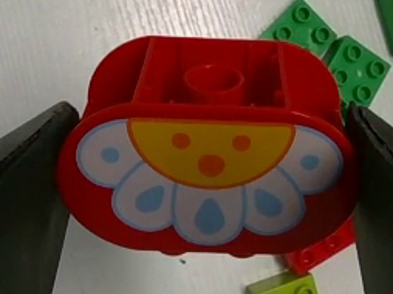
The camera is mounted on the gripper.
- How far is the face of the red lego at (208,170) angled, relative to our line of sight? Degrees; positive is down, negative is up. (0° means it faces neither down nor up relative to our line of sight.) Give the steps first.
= Normal (right, down, forward): x=-0.04, y=0.47, z=-0.88
Result: 30
